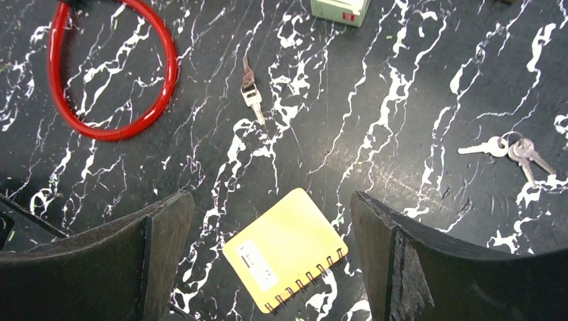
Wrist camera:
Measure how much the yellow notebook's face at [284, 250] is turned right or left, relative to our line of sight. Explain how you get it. Normal (right, down, forward): x=-0.19, y=-0.20, z=-0.96
Result: 11 degrees left.
